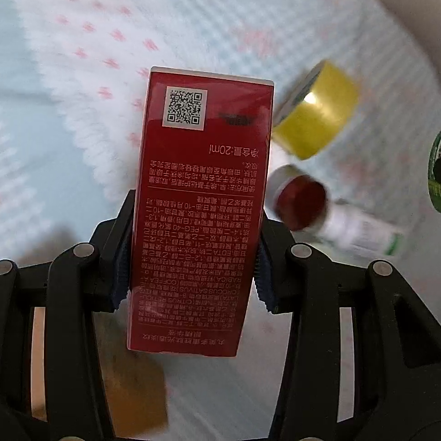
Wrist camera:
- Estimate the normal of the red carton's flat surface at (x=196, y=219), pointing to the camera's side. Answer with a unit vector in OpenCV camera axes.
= [0.11, 0.23, -0.97]
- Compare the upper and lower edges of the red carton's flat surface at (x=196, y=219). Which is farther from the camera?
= lower
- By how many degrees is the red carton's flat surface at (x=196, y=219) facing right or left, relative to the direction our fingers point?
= 0 degrees
